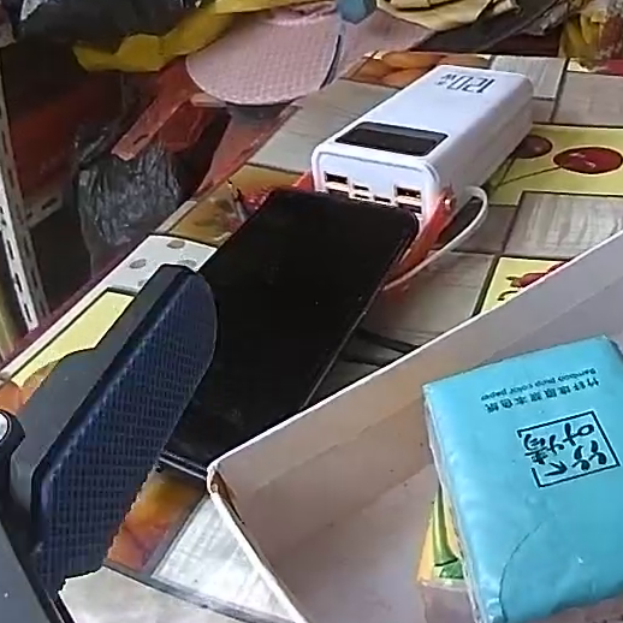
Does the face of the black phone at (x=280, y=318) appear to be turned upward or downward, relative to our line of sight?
upward
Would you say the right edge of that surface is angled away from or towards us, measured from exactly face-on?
towards us
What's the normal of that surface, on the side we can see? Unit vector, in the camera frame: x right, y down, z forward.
[-0.11, -0.77, -0.63]
